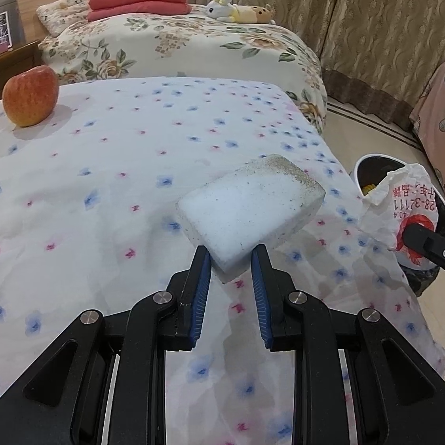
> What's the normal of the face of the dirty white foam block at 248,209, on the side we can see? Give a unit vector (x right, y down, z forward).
(0.01, -0.59, -0.80)
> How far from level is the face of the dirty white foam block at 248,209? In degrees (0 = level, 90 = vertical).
6°.
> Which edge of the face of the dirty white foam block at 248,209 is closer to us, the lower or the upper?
The lower edge.
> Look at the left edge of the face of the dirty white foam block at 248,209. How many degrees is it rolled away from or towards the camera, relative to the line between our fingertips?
Towards the camera by 1°.
